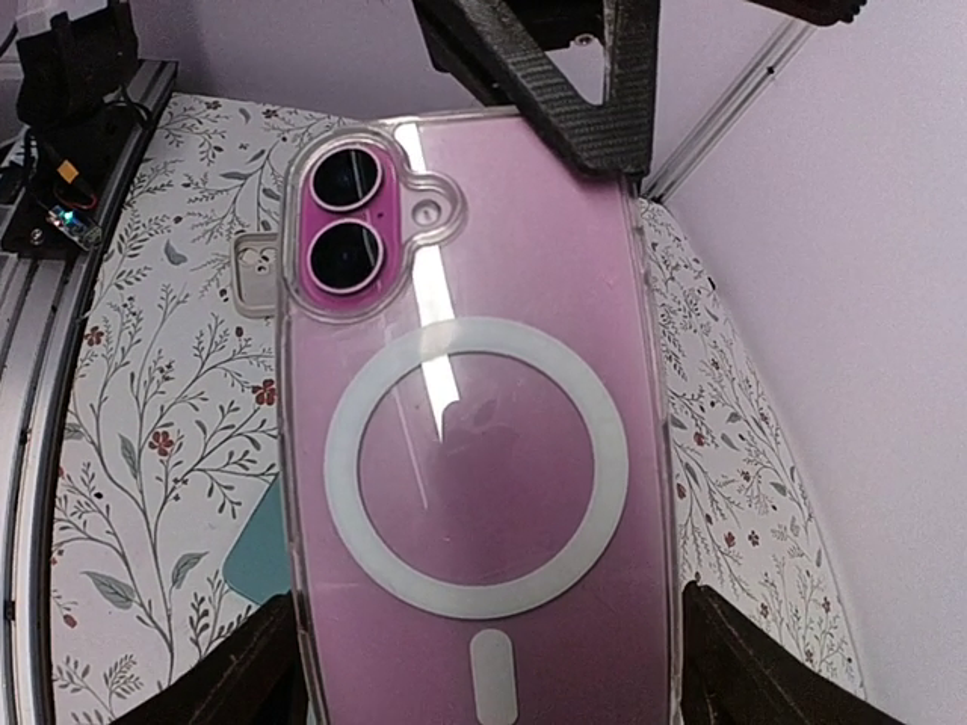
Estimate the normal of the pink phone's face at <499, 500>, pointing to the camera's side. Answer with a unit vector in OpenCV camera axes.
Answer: x=0.04, y=-0.26, z=-0.96
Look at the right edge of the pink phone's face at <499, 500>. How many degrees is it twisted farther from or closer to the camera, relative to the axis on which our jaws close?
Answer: 4° farther.
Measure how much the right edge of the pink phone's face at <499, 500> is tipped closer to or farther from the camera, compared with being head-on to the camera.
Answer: 4° farther.
